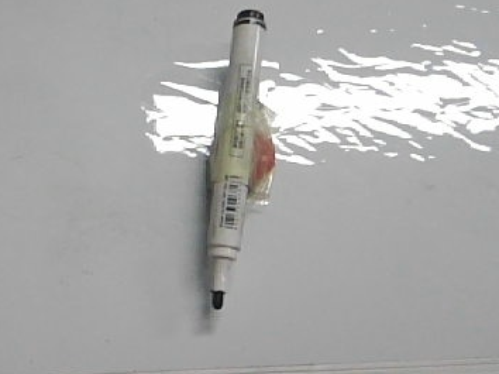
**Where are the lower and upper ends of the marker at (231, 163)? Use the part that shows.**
(216, 308) and (248, 10)

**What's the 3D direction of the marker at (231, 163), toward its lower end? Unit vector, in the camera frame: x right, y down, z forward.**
(-0.09, 0.94, -0.33)

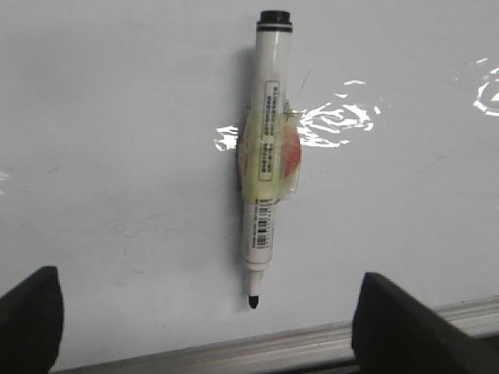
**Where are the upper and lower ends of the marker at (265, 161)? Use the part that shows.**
(275, 11) and (256, 308)

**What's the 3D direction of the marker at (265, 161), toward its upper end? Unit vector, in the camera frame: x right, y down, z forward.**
(0.06, -0.97, -0.23)

